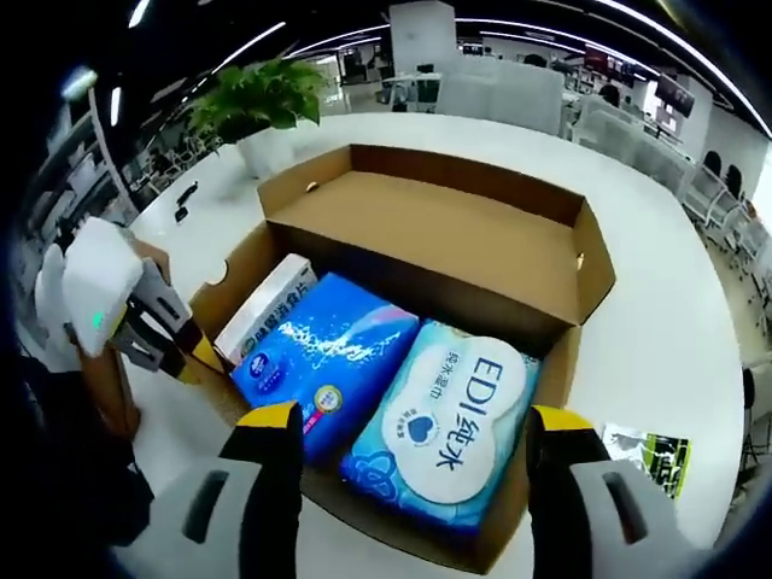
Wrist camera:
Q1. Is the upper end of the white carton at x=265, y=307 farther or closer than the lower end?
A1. farther

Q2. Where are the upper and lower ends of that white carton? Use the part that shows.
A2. x=309, y=261 and x=225, y=356

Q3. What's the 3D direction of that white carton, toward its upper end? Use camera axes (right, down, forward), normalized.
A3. [0.53, -0.70, 0.48]

